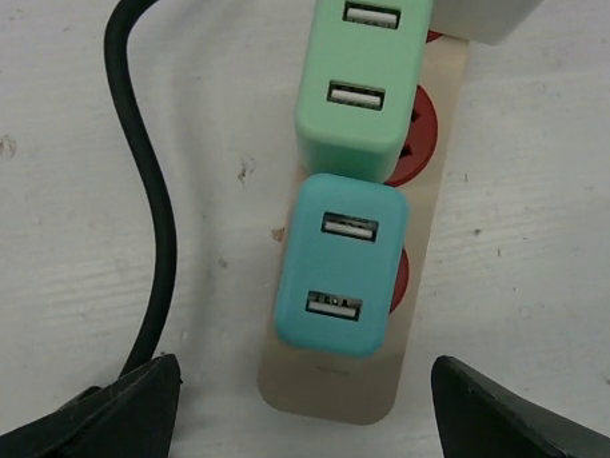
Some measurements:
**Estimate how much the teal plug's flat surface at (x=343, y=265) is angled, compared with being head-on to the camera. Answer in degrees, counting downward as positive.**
0

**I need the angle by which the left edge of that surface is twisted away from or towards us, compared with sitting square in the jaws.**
away by 3 deg

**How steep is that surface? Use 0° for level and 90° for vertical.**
2 deg

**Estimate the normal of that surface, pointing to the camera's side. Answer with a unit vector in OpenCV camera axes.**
x=-0.06, y=-0.07, z=-1.00

